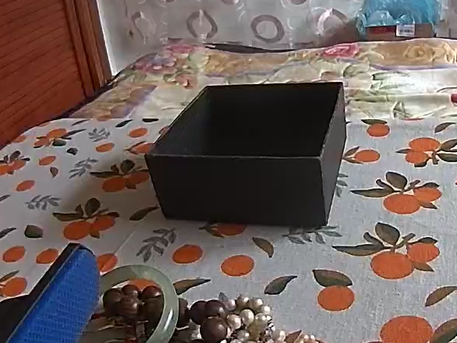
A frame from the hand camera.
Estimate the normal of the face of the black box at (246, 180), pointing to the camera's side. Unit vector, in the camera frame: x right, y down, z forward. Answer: (-0.31, 0.53, -0.79)
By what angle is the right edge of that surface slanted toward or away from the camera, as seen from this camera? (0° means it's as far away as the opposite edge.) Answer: toward by 19°
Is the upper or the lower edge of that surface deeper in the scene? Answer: lower
